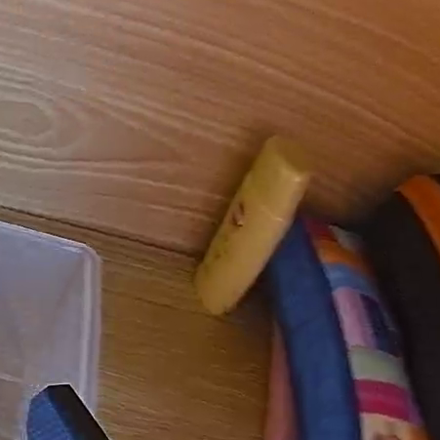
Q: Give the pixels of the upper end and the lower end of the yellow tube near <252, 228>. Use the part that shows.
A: <293, 142> and <205, 310>
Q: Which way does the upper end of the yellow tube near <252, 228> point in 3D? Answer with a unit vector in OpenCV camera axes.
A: [0.42, -0.78, -0.47]
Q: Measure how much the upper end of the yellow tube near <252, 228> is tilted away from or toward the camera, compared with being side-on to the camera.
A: 28 degrees toward
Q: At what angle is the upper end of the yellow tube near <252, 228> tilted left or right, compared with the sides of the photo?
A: 28 degrees right
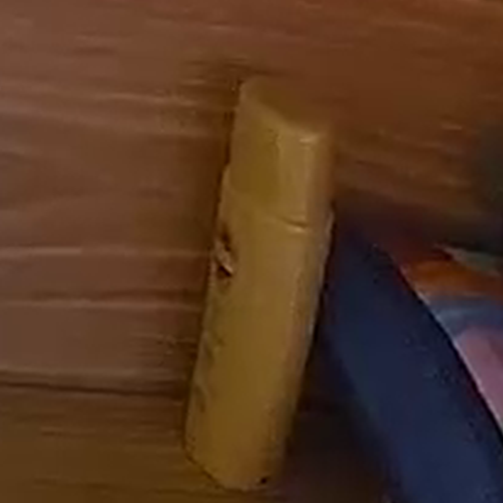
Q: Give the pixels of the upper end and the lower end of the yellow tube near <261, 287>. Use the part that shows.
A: <287, 87> and <224, 487>
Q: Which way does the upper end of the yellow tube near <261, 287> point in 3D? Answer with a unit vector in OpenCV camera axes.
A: [0.17, -0.91, -0.37]
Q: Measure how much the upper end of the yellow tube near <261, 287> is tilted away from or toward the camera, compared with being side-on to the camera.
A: 23 degrees toward
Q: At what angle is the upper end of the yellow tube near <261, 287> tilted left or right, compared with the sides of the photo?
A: 9 degrees right
